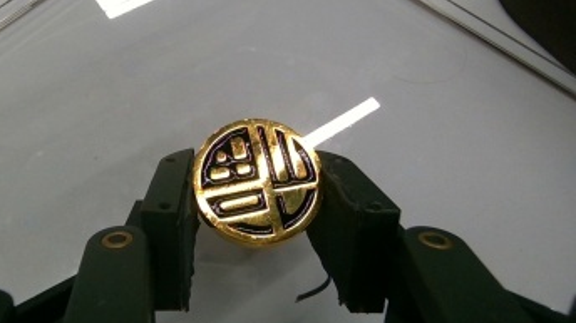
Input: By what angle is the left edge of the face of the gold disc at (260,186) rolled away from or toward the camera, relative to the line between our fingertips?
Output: Toward by 3 deg
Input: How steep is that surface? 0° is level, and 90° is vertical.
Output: 2 deg
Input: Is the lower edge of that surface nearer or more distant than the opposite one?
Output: Nearer
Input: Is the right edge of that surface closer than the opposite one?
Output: No
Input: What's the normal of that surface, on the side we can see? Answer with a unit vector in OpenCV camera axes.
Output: x=0.21, y=-0.36, z=-0.91
